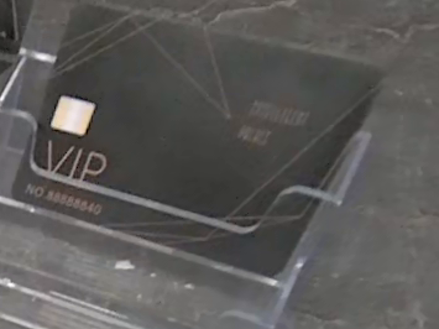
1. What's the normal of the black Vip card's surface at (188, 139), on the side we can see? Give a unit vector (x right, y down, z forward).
[-0.03, 0.06, -1.00]
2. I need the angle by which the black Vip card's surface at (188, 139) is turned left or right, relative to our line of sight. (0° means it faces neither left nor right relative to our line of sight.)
3 degrees left
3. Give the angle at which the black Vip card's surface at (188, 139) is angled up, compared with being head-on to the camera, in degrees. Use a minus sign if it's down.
-2
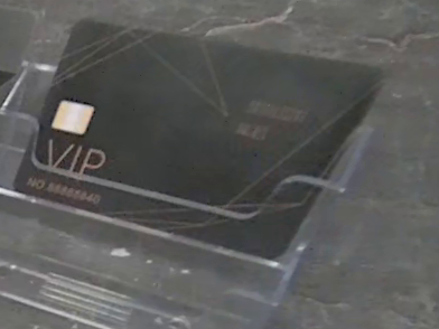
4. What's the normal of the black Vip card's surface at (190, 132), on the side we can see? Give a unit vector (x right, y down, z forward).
[-0.01, 0.06, -1.00]
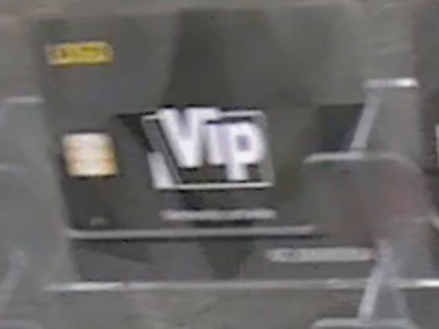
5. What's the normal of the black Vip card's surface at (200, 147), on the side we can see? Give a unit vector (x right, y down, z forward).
[-0.53, 0.01, -0.85]
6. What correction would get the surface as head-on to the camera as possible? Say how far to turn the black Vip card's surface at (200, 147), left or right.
Turn it 32 degrees right
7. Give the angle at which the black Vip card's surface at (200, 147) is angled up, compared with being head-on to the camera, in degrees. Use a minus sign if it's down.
0
